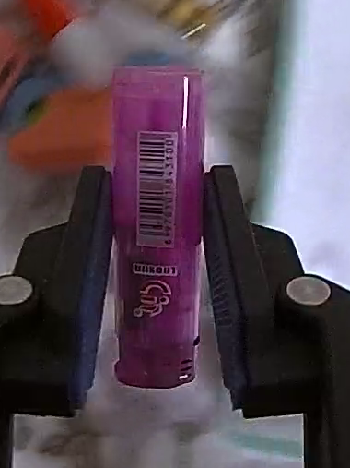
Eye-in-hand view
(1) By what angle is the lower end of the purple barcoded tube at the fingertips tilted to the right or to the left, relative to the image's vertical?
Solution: 2 deg left.
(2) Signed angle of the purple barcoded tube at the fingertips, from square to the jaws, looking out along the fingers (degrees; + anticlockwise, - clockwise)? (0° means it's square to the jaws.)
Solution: -1
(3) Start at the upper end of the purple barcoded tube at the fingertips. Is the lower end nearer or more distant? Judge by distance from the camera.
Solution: More distant.
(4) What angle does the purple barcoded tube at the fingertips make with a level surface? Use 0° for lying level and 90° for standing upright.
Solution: 24 deg.
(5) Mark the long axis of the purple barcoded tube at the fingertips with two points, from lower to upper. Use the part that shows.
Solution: (153, 388) and (163, 66)
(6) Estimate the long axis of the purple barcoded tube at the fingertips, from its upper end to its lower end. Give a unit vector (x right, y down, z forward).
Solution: x=-0.03, y=0.93, z=0.37
